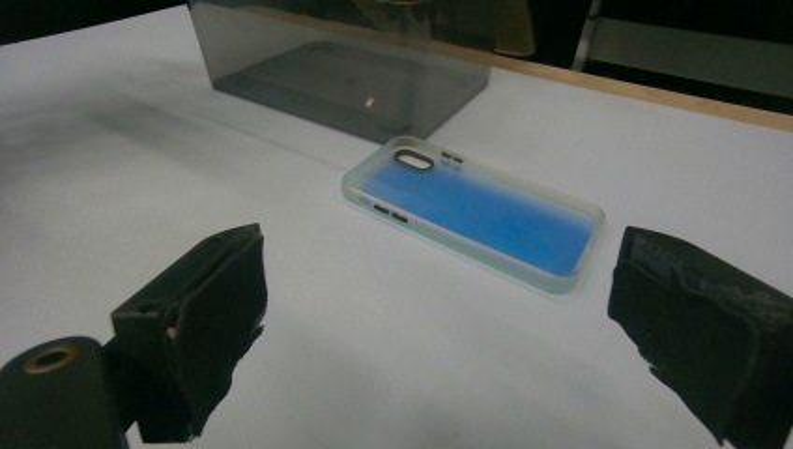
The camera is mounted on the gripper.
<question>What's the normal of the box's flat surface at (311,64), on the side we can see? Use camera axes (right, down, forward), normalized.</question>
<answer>[-0.52, 0.56, -0.65]</answer>
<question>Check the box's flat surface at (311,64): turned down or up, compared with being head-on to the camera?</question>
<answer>Down.</answer>
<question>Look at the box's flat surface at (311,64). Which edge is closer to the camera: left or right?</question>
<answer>Right.</answer>
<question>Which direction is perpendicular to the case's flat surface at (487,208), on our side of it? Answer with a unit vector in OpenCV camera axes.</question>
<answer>[0.01, -0.76, -0.65]</answer>
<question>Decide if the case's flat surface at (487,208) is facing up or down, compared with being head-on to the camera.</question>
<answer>Up.</answer>
